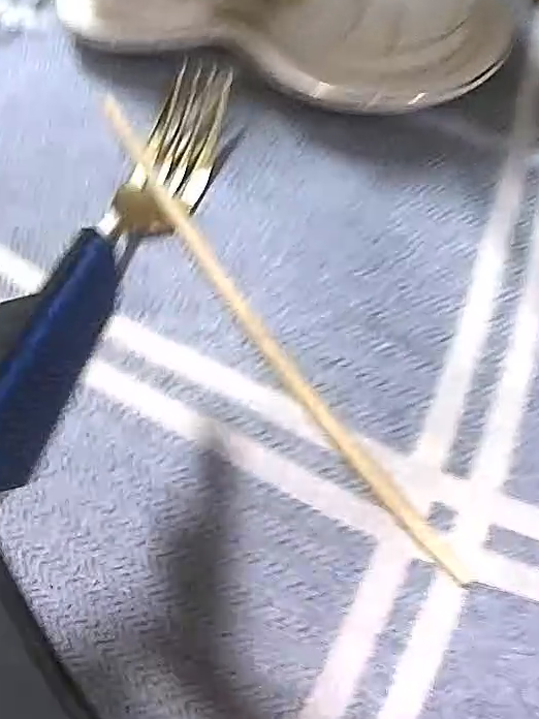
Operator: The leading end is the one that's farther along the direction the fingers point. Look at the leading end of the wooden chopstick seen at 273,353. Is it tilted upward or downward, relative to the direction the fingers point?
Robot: upward
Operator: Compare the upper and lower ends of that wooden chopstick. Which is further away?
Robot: the upper end
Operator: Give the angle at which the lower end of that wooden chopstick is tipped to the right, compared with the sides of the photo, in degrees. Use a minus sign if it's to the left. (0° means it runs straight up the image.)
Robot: 37
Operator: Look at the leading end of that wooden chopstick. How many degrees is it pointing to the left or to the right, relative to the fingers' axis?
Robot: 39° to the left
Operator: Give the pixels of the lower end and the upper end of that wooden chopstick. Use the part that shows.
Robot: 471,582 and 102,97
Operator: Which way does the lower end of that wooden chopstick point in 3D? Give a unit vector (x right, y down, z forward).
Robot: x=0.54, y=0.75, z=-0.37
